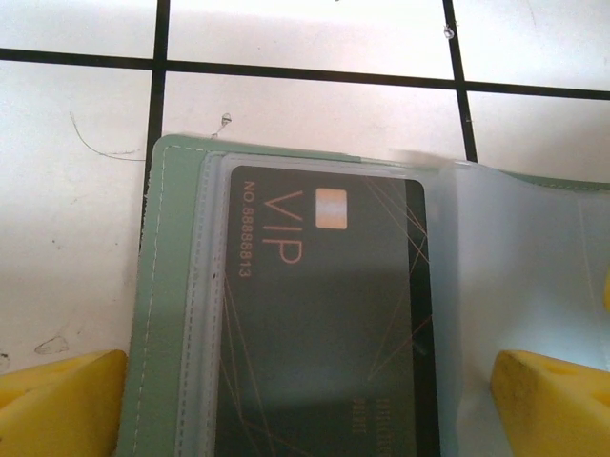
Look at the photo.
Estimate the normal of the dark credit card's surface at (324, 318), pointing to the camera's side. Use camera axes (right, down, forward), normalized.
[0.19, -0.27, -0.94]

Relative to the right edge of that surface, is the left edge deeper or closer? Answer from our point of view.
closer

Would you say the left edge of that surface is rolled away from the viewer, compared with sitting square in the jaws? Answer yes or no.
no

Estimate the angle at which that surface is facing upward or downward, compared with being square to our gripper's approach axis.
42 deg upward

